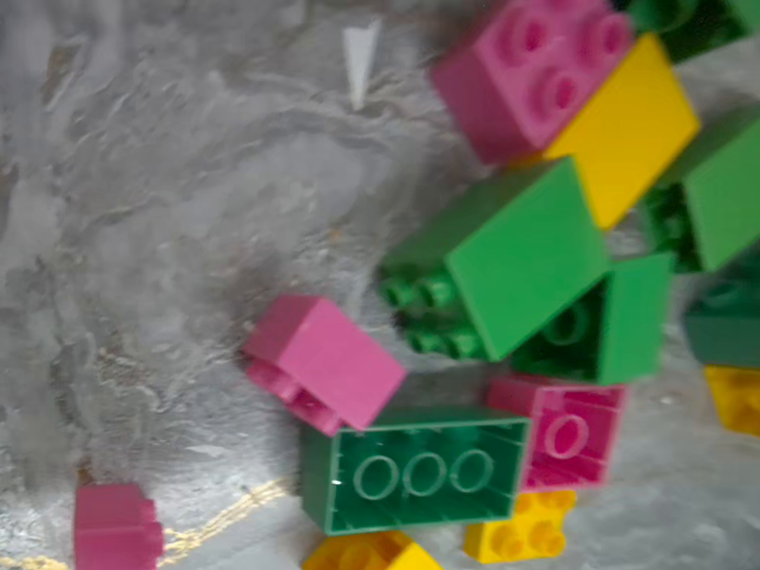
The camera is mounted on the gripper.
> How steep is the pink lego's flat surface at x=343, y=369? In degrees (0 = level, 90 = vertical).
2°
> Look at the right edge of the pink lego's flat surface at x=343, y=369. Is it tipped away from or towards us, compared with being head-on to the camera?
Away
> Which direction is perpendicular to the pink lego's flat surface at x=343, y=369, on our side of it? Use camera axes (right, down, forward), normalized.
(0.50, 0.04, -0.86)
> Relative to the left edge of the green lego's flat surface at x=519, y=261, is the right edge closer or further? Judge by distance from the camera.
Further
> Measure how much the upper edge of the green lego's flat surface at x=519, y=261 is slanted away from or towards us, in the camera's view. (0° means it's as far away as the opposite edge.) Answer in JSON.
{"direction": "towards", "degrees": 1}
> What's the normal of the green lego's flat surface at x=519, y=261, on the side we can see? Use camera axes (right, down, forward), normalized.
(0.50, 0.01, -0.87)
